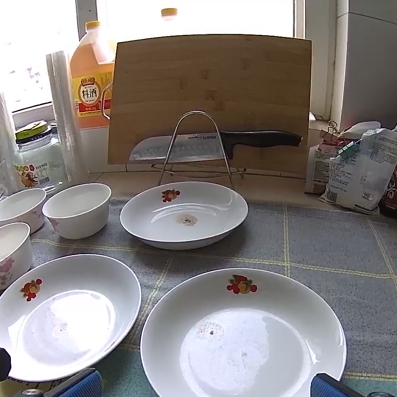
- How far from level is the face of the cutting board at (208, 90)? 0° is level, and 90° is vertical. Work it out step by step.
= Normal (right, down, forward): [-0.22, 0.07, -0.97]
Up: [-0.05, -0.89, -0.45]
Result: 67 deg
